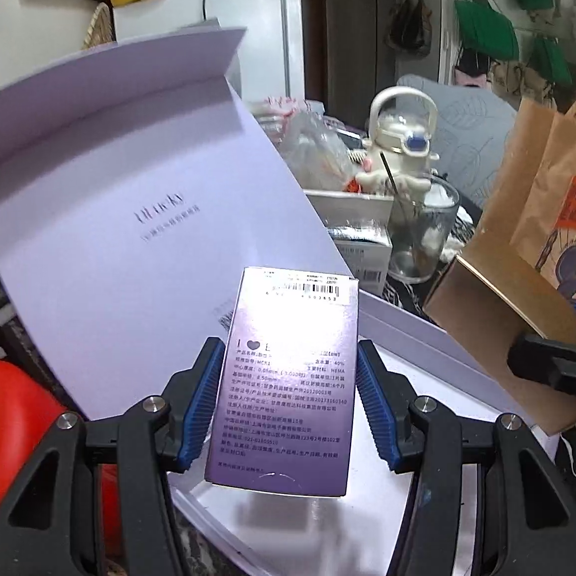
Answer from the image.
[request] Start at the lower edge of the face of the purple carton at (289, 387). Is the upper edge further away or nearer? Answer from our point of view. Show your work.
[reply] Normal (right, down, forward): [0.04, -0.45, -0.89]
Result: further away
